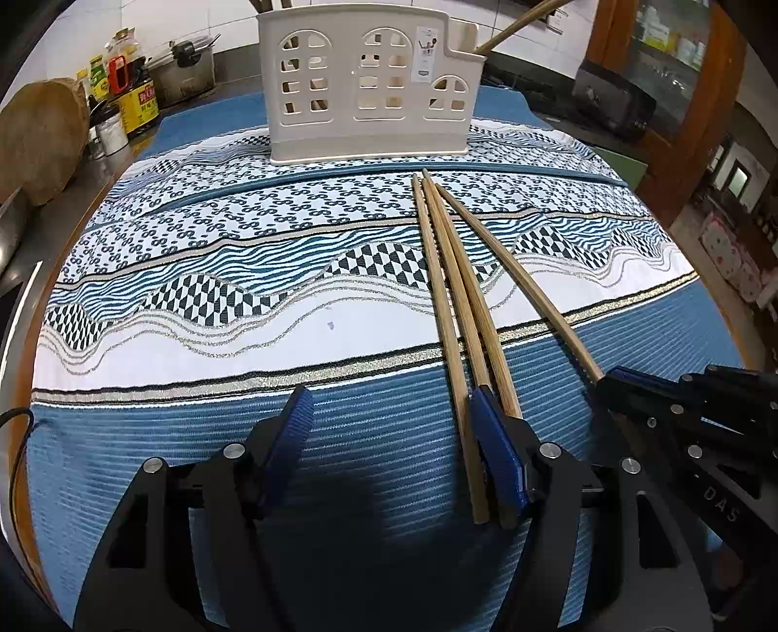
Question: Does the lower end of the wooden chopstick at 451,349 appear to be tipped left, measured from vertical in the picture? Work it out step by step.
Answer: Ends: lower 479,524; upper 410,175
Result: No.

